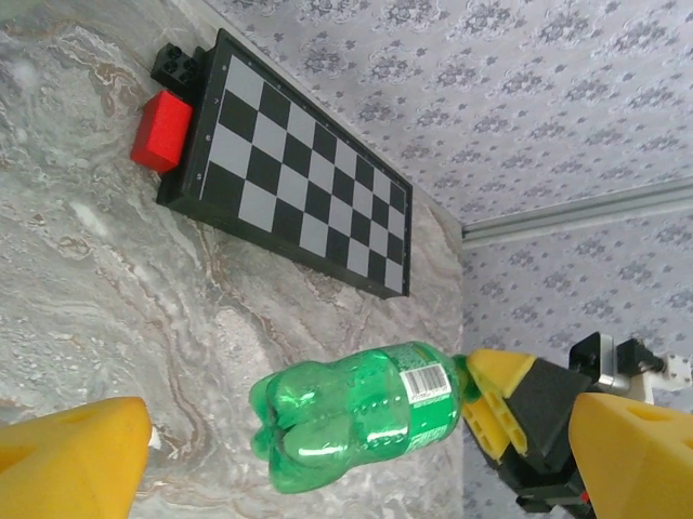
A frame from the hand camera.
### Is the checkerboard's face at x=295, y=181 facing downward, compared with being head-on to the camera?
No

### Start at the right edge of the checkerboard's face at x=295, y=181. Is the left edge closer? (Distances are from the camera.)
Yes

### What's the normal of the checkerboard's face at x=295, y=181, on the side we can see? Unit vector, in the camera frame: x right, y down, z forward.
[0.77, -0.15, -0.62]

